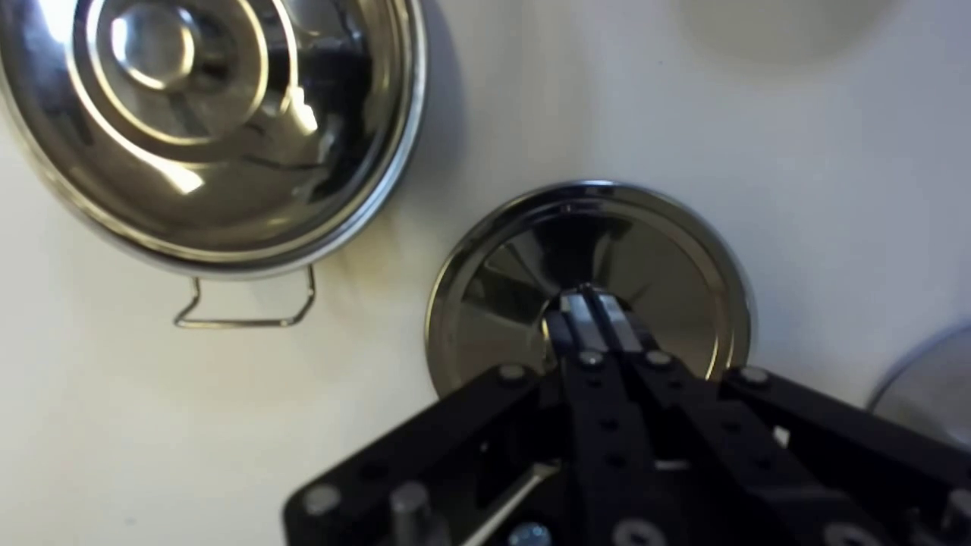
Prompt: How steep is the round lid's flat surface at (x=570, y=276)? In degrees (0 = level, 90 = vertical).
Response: 1°

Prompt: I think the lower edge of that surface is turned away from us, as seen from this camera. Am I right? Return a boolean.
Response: true

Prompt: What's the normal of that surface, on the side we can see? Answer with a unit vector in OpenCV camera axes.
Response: x=-0.07, y=0.24, z=-0.97

